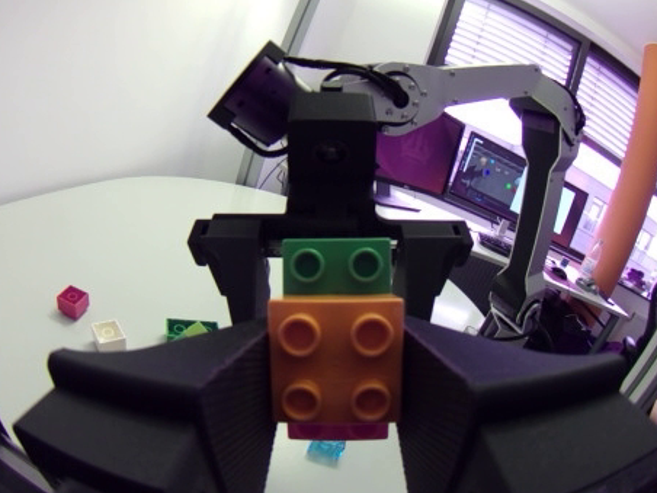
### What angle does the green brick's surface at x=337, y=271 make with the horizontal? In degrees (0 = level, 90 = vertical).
73°.

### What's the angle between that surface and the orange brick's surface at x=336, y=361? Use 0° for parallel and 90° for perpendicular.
5°.

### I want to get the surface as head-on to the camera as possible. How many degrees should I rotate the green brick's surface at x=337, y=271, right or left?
Turn it right by 3°.

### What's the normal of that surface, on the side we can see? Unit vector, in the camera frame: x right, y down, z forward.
x=-0.07, y=0.04, z=-1.00

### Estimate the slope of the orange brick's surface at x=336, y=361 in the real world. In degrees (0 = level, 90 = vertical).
67°.

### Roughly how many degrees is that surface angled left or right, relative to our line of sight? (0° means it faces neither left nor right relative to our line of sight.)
Left by 1°.

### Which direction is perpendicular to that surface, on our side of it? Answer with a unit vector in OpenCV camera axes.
x=-0.04, y=-0.04, z=-1.00

